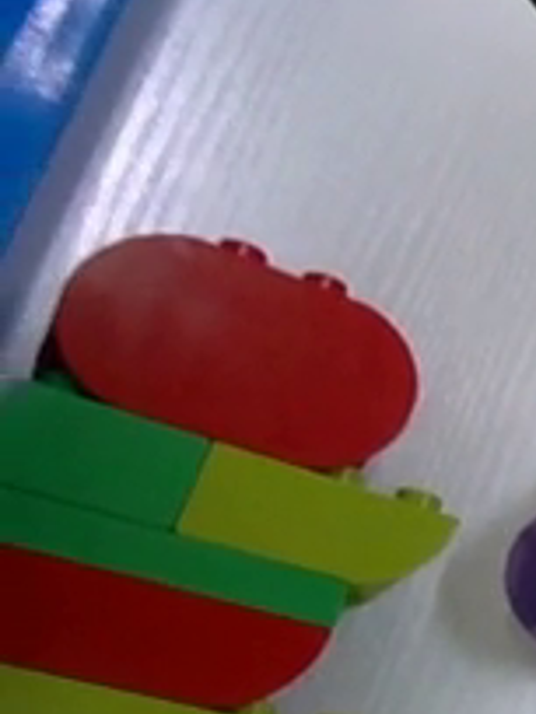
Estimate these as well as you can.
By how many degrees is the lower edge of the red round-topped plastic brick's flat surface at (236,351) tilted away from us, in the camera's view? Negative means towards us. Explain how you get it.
Normal (right, down, forward): (0.20, -0.32, -0.93)
Result: -19
